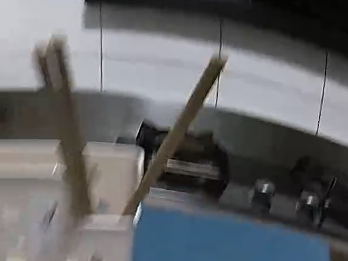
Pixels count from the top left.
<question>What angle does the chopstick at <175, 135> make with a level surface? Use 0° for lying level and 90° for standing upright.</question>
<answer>64 deg</answer>
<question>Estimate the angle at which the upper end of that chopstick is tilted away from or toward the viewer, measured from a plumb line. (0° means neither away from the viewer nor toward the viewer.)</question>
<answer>14 deg toward the viewer</answer>
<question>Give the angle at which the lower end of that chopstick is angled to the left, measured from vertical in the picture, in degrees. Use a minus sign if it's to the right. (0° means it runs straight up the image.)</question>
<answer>31</answer>
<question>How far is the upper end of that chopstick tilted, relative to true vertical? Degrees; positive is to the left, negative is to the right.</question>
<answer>-22</answer>
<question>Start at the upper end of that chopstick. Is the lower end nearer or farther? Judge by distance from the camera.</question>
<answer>farther</answer>
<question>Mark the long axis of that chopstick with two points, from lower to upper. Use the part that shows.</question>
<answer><125, 216> and <222, 55></answer>
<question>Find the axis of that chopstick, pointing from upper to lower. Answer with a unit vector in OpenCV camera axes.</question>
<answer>(-0.47, 0.77, 0.42)</answer>
